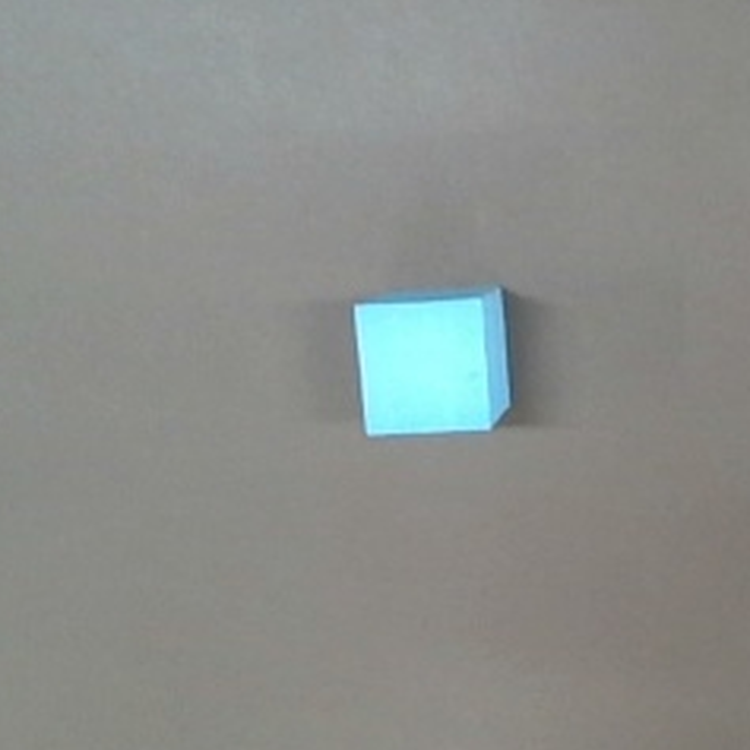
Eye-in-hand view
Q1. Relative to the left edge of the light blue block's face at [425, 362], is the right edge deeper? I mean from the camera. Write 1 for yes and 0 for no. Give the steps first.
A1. Normal (right, down, forward): (-0.24, 0.17, -0.96)
Result: 0

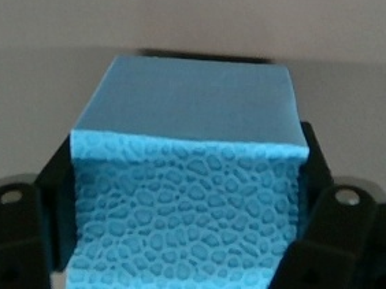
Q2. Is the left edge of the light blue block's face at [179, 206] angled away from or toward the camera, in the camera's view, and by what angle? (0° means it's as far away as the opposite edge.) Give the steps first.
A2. Normal (right, down, forward): (-0.02, 0.33, -0.94)
Result: away by 3°

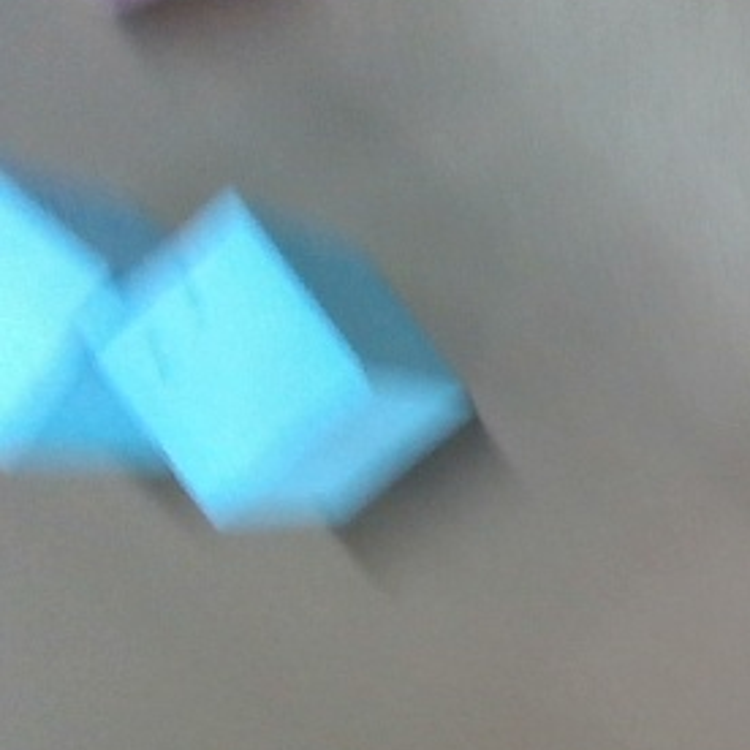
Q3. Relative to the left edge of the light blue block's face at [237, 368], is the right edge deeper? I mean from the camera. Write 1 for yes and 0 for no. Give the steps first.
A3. Normal (right, down, forward): (-0.52, -0.11, -0.85)
Result: 0

